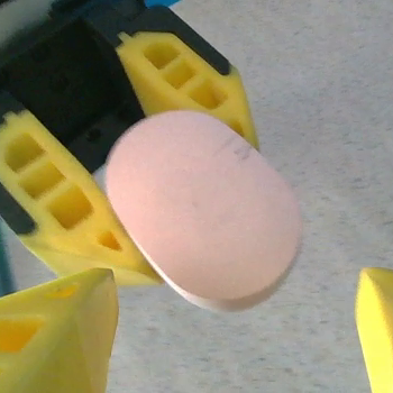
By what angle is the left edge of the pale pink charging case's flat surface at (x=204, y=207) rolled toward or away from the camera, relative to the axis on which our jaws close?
4° away
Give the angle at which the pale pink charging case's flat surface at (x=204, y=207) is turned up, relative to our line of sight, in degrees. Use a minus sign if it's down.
20
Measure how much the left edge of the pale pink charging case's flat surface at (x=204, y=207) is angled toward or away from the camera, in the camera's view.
8° away
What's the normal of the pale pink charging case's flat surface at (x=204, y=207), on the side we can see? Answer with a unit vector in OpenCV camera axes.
[-0.15, -0.37, -0.92]
